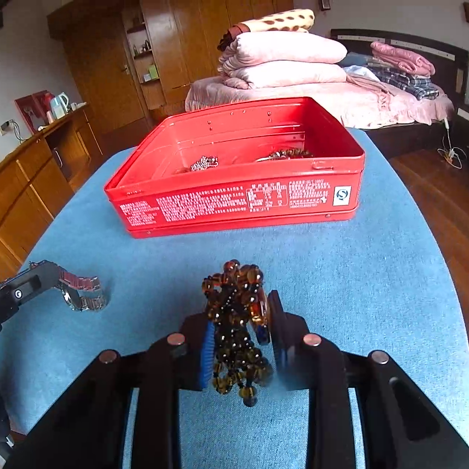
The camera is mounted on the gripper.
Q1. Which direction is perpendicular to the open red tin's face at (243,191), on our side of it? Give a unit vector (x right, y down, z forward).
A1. [-0.06, 0.72, -0.69]

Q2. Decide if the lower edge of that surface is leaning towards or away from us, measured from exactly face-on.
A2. Away

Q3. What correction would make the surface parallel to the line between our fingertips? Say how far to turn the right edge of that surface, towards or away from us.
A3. Turn it away from us by 2 degrees

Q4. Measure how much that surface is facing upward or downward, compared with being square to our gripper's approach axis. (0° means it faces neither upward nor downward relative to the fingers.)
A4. Down by 33 degrees

